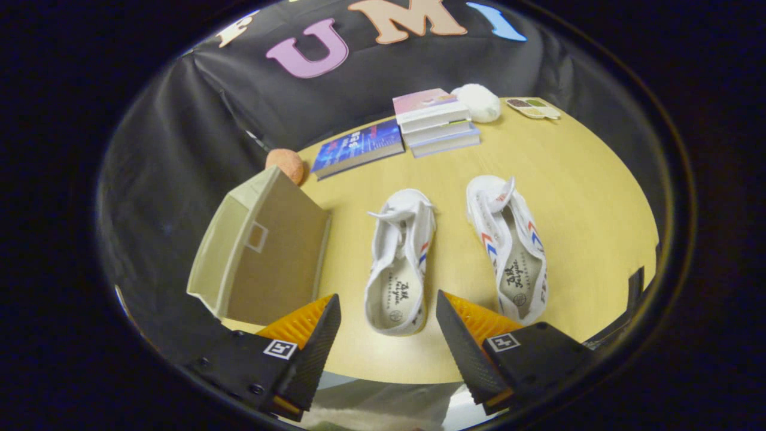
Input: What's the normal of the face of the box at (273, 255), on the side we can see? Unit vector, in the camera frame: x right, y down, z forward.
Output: (0.93, -0.17, -0.32)
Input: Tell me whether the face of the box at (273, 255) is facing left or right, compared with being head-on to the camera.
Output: Right.
